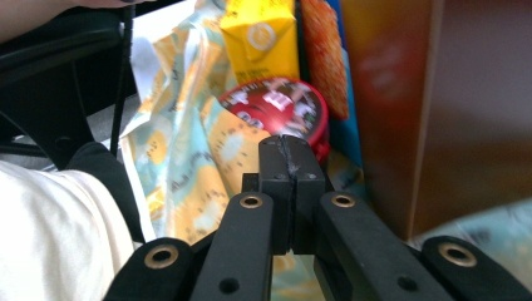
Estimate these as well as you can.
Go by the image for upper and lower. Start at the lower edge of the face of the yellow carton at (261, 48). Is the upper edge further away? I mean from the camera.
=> no
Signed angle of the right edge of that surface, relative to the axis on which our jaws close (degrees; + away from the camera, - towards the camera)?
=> -6
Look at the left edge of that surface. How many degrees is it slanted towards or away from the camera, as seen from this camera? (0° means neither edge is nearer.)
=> away by 7 degrees
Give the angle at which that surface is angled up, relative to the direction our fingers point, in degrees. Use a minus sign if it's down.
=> -30
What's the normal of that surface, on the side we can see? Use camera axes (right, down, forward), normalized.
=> x=-0.10, y=0.74, z=-0.67
